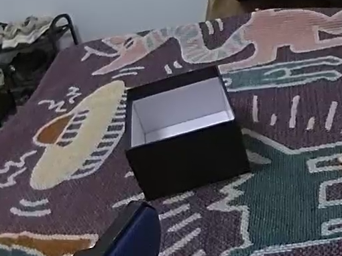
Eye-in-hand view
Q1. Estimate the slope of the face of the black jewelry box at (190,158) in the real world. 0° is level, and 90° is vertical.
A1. 88°

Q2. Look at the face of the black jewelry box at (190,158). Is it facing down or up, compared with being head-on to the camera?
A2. down

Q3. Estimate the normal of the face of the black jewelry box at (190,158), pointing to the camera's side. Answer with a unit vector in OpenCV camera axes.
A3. [0.06, 0.51, -0.86]

